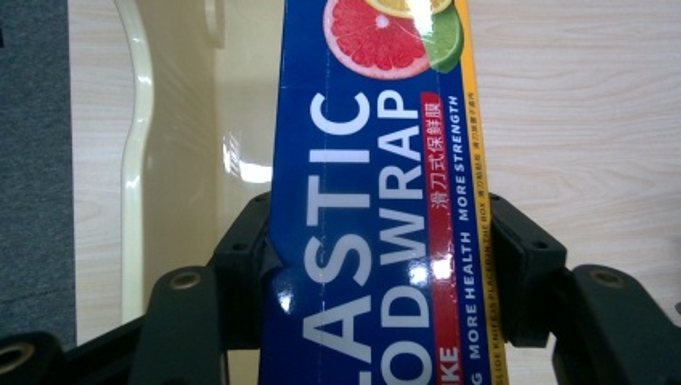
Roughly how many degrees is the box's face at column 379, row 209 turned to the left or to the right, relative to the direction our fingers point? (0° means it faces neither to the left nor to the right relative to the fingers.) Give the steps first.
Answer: Normal (right, down, forward): [0.02, -0.27, -0.96]
Fingers: [0.00, -0.30, 0.95]
Result: Right by 1 degree.
